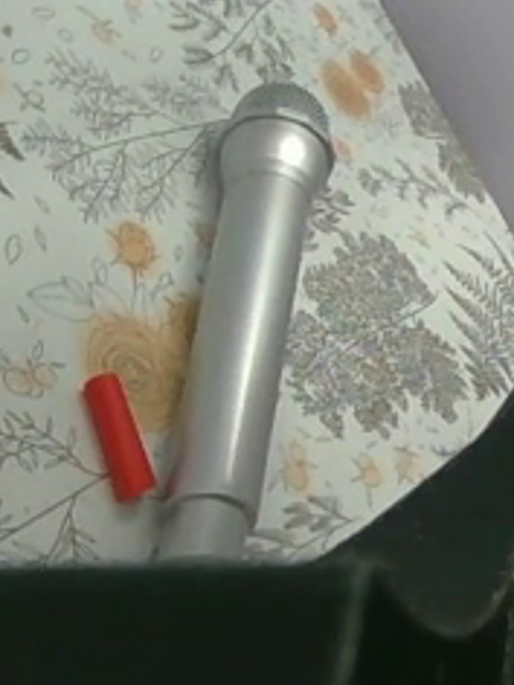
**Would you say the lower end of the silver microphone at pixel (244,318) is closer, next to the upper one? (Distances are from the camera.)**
Yep.

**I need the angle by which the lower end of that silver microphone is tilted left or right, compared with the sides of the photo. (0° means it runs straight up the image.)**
Left by 10 degrees.

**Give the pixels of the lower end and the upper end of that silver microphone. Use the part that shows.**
(201,563) and (285,84)

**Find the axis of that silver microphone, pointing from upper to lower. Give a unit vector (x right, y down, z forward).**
x=-0.11, y=0.76, z=-0.64

